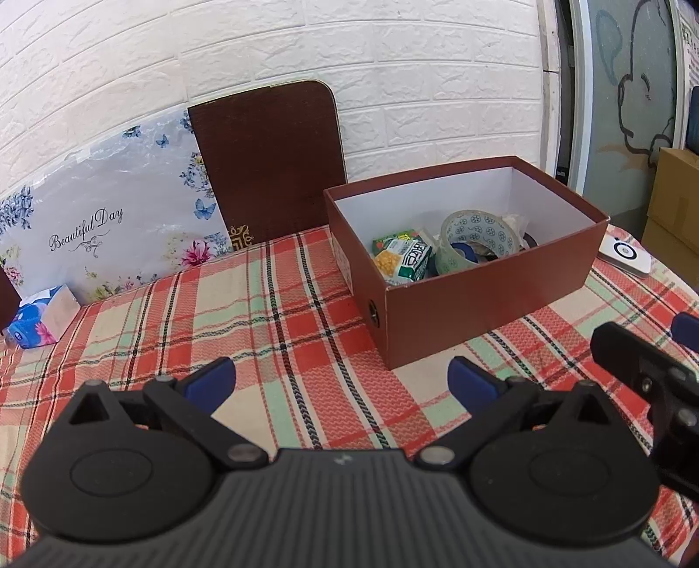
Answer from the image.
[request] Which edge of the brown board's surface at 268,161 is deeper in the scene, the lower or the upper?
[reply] lower
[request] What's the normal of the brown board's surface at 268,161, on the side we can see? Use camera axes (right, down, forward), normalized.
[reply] (0.29, 0.52, -0.80)
